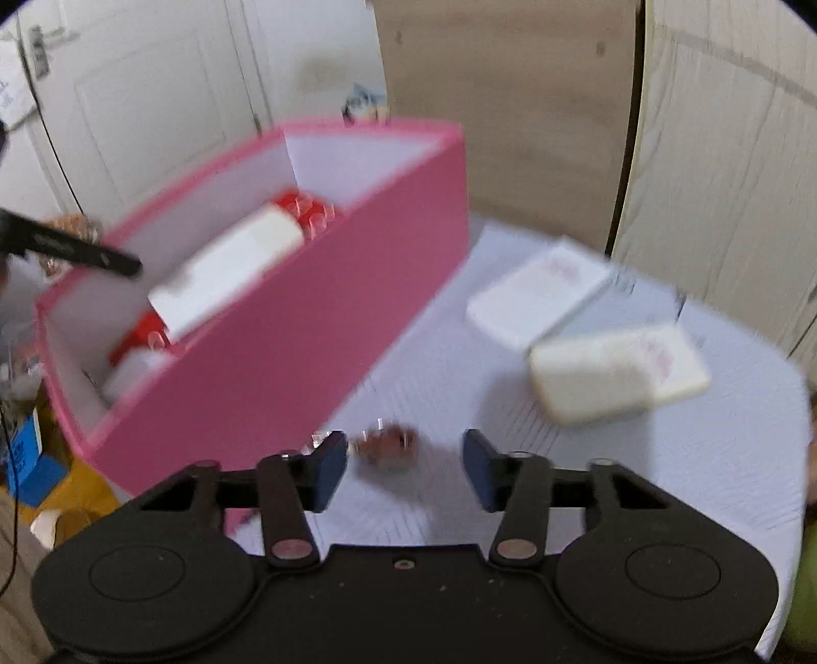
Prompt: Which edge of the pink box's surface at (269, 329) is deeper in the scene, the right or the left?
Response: right

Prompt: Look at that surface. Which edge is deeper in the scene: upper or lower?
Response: lower

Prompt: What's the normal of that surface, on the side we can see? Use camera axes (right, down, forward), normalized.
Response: x=0.83, y=0.34, z=-0.45

